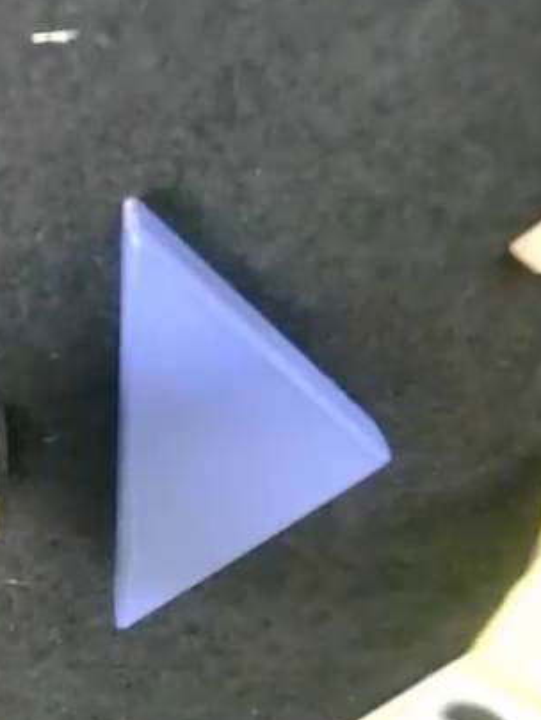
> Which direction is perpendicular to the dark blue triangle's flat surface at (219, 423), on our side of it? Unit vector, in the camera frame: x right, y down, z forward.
(0.16, 0.54, -0.83)
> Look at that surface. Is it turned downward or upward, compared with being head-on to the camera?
downward
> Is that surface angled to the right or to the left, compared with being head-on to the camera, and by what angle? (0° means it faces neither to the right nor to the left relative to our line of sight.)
to the right by 7°
